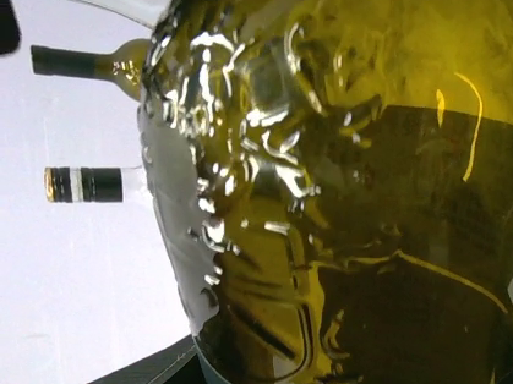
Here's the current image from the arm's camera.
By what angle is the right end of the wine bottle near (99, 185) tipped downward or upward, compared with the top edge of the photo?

Up by 1 deg

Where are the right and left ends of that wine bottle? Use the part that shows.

(149, 183) and (44, 186)

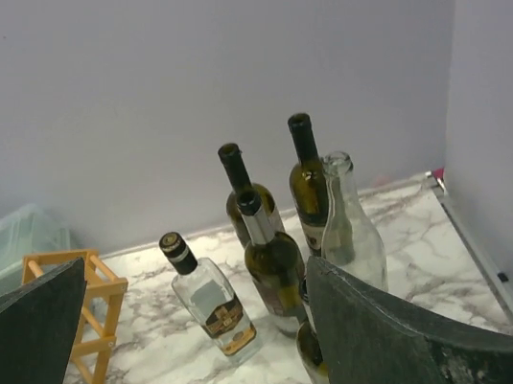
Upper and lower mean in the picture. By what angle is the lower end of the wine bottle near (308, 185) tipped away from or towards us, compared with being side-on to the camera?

Away by 34 deg

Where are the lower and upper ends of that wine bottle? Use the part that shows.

(316, 256) and (301, 112)

